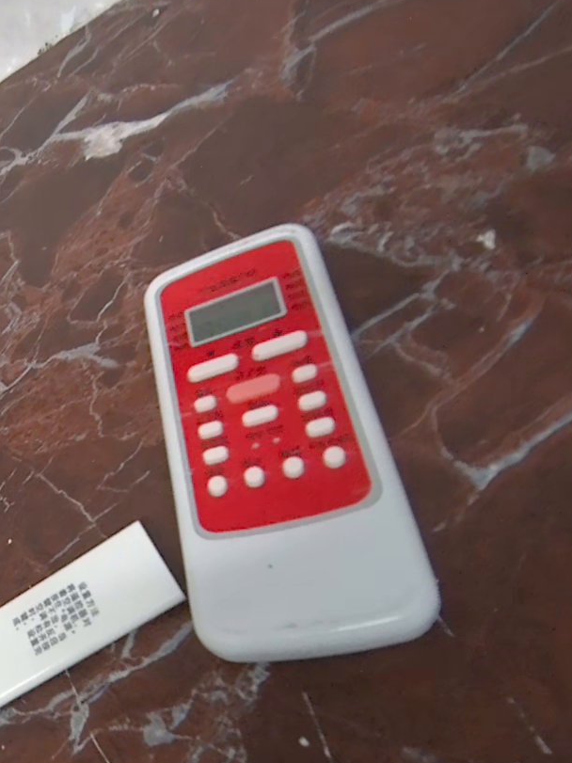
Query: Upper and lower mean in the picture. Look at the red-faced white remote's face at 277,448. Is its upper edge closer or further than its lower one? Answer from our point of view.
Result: Further.
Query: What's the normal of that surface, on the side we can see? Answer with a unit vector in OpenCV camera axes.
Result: (-0.12, -0.58, -0.81)
